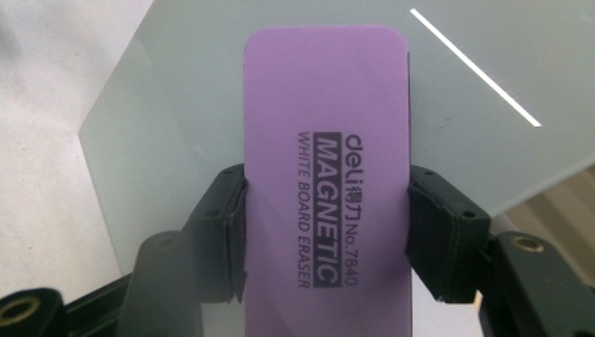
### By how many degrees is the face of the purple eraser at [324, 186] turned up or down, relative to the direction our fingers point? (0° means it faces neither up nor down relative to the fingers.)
Up by 18°.

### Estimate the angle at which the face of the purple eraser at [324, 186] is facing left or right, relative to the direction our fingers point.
Left by 4°.

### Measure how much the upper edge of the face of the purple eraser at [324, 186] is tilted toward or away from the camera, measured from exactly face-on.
Toward by 3°.

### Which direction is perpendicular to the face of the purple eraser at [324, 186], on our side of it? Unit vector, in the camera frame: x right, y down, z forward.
[-0.07, 0.00, -1.00]

